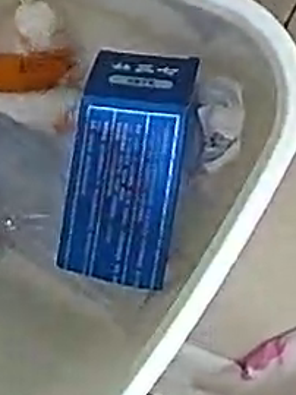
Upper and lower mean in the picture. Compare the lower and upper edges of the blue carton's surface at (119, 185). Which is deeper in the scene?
lower
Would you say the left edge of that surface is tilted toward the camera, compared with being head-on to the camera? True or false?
false
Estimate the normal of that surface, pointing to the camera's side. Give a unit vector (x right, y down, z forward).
(-0.22, 0.29, -0.93)
